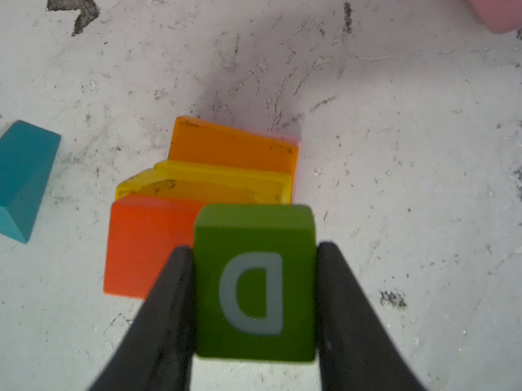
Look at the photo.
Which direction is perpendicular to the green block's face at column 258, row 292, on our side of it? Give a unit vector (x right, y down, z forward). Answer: (-0.04, 0.21, -0.98)
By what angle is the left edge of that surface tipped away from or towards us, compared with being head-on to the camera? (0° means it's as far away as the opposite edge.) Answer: 3° away
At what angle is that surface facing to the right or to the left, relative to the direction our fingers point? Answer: 5° left
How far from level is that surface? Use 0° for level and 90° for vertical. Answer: 4°
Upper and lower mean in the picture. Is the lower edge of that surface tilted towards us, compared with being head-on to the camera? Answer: No
